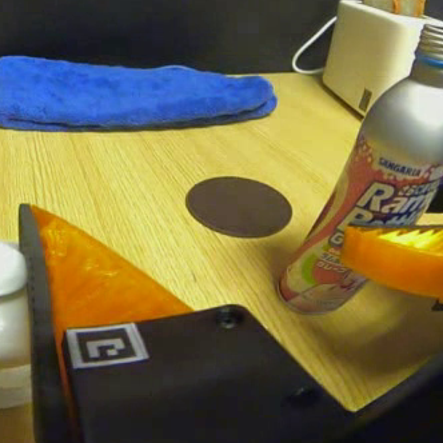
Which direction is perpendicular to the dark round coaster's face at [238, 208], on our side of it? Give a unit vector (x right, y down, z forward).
(0.24, -0.75, -0.61)
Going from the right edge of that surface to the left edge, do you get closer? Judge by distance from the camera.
yes
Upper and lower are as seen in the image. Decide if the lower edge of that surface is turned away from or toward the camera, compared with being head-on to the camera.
toward
